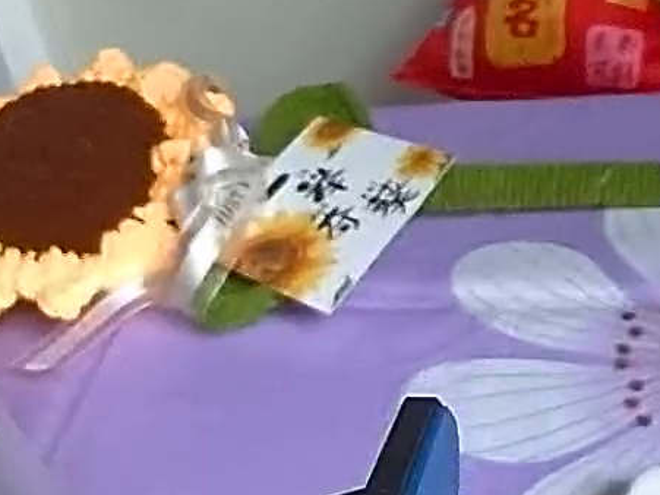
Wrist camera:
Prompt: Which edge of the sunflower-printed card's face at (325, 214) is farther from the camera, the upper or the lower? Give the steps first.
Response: Normal (right, down, forward): x=-0.22, y=-0.68, z=-0.70
Result: the upper edge

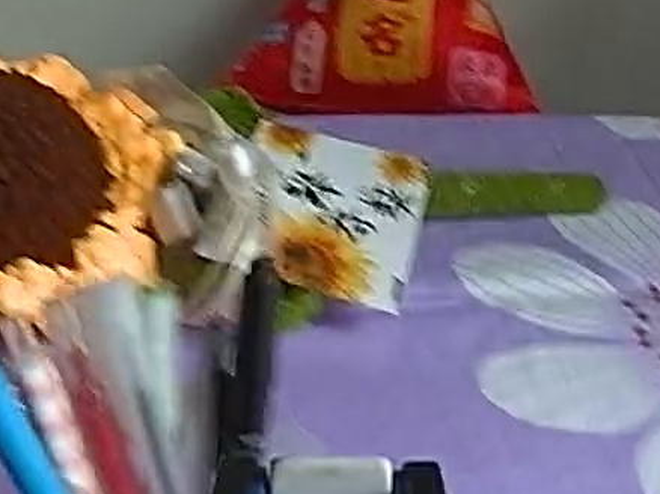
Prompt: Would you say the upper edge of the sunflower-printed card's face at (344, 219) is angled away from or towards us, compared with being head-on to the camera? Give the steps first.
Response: Normal (right, down, forward): x=0.17, y=-0.72, z=-0.67
Result: away from us

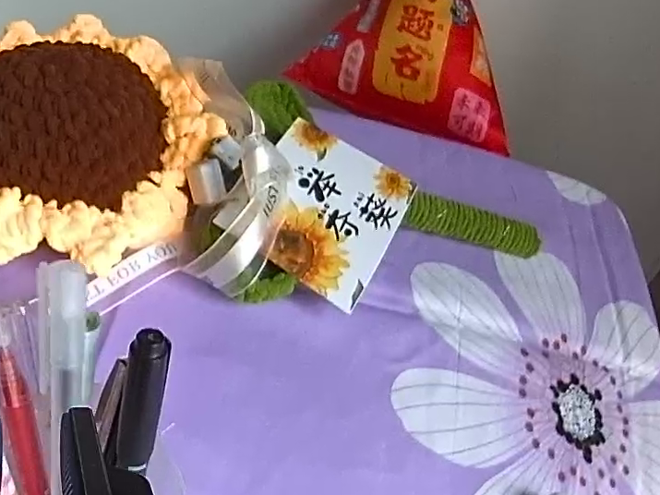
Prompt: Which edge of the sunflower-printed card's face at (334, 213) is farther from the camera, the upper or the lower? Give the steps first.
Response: Normal (right, down, forward): x=0.29, y=-0.54, z=-0.79
Result: the upper edge

